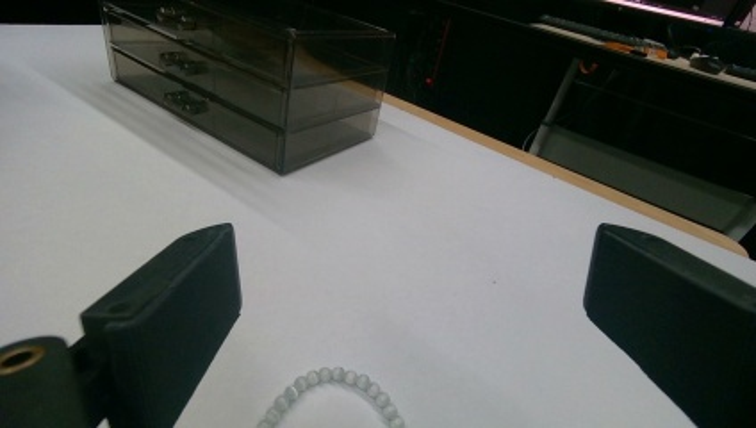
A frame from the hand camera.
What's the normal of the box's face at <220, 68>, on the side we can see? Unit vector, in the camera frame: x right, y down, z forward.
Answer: x=-0.53, y=0.35, z=-0.77
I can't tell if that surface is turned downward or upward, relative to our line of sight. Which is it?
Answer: down
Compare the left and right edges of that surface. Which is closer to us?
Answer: right
